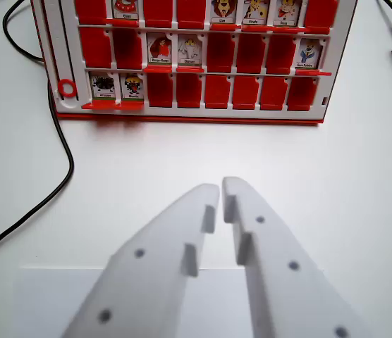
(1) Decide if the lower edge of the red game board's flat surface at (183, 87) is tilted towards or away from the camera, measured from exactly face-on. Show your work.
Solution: Normal (right, down, forward): [0.04, 0.51, -0.86]
Result: away
